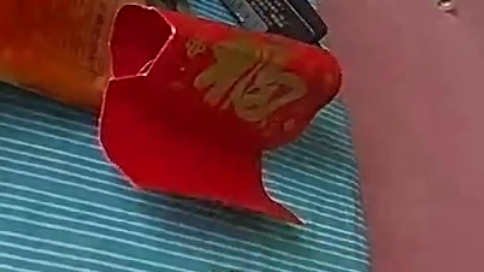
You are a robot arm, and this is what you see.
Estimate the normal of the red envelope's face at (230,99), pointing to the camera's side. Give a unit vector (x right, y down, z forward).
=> [0.46, 0.69, -0.56]
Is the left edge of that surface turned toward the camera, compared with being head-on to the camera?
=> yes
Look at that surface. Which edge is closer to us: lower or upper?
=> upper
